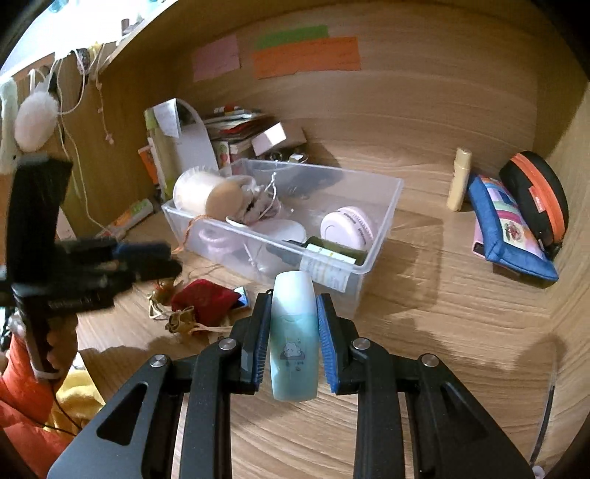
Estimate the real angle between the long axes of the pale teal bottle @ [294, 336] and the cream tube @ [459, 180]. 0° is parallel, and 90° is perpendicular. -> 72 degrees
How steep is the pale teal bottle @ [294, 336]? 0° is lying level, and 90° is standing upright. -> 20 degrees
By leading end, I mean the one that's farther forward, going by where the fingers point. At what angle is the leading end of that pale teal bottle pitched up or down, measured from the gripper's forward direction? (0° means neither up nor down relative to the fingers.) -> 45 degrees up
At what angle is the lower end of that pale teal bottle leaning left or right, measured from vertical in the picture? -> 1 degree left
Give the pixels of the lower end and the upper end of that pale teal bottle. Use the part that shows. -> [294, 401] and [295, 270]
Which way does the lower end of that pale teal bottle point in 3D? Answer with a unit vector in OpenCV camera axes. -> x=0.00, y=0.85, z=-0.52
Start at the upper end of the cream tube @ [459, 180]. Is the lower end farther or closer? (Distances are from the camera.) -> farther
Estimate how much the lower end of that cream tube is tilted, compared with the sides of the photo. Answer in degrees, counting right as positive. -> -12
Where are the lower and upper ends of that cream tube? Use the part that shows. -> [452, 211] and [465, 149]
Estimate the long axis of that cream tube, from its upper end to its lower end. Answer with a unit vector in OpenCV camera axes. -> x=0.14, y=0.76, z=0.63
